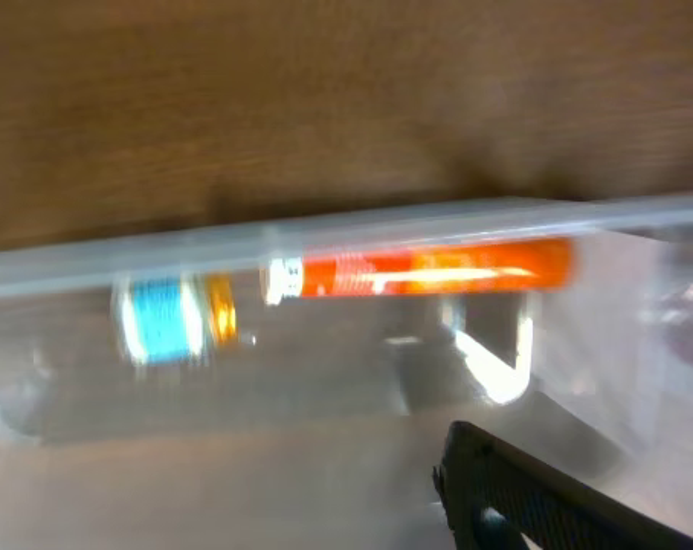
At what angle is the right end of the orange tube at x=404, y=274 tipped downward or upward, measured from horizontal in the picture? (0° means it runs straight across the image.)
3 degrees up.
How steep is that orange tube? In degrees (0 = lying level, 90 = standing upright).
2 degrees.
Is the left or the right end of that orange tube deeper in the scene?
Right.
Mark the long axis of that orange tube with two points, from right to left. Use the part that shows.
x=574, y=264 and x=265, y=282
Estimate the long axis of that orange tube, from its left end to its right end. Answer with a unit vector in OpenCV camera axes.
x=0.95, y=-0.06, z=0.29
